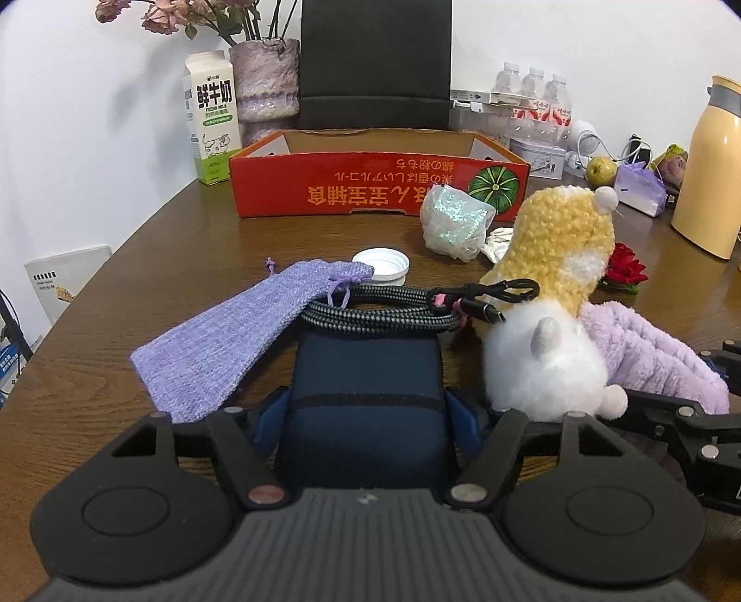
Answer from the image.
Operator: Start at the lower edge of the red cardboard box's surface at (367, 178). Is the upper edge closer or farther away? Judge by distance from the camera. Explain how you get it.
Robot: Normal (right, down, forward): (-0.02, 0.62, -0.79)
Result: Closer
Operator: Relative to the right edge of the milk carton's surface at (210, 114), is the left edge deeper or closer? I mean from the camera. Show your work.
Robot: Normal (right, down, forward): (0.64, 0.44, -0.63)
Result: Closer
